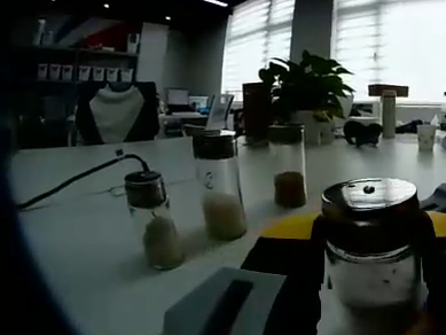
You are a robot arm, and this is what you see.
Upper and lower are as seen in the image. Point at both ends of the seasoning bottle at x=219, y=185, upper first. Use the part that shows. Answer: x=216, y=131 and x=228, y=239
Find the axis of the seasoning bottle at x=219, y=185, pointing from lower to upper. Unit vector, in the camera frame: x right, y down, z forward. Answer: x=-0.04, y=-0.96, z=-0.27
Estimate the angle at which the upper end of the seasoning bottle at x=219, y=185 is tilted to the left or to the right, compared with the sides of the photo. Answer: 6 degrees left
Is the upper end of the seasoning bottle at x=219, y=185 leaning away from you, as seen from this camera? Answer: No
